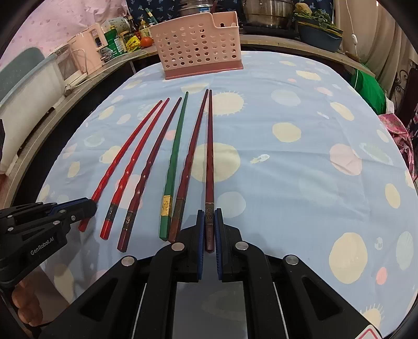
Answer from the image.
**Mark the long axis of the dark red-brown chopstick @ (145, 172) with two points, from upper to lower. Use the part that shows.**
(181, 97) and (121, 251)

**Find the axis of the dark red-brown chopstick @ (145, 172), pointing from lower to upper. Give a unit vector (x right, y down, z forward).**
x=0.13, y=-0.81, z=0.57

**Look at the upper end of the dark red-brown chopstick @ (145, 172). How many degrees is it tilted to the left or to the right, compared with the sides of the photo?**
21° right

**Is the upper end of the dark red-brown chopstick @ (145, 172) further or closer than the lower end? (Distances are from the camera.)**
Further

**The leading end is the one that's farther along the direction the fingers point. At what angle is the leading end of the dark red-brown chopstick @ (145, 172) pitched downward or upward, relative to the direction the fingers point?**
42° up

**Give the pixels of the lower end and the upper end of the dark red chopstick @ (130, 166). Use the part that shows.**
(103, 239) and (169, 98)

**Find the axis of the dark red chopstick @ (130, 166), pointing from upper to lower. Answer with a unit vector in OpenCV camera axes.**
x=-0.14, y=0.81, z=-0.57

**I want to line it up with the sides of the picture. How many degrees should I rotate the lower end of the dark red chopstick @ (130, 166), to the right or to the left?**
Turn it 25° right

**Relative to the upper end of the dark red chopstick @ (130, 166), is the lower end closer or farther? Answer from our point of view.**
Closer

